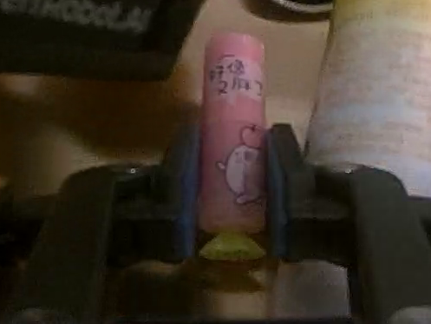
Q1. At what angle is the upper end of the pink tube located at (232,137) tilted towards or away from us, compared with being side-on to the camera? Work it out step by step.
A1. Ends: upper (231,33); lower (233,241)
Axis, lower to upper (right, down, forward): [0.01, -0.84, 0.54]
Result: 36° away from us.

